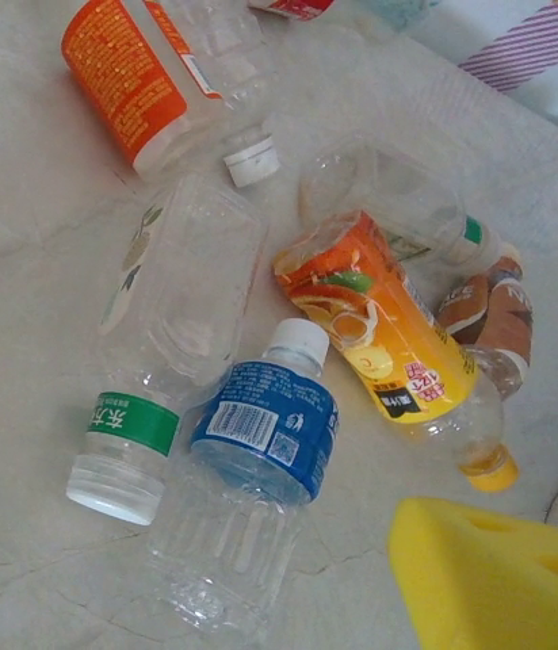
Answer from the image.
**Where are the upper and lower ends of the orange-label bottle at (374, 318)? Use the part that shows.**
(307, 233) and (447, 412)

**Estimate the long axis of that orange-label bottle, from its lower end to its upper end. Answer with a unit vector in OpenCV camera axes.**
(-0.59, -0.74, -0.33)

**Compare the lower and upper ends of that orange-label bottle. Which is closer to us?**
upper

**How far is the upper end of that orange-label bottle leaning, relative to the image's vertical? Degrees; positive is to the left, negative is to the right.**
38

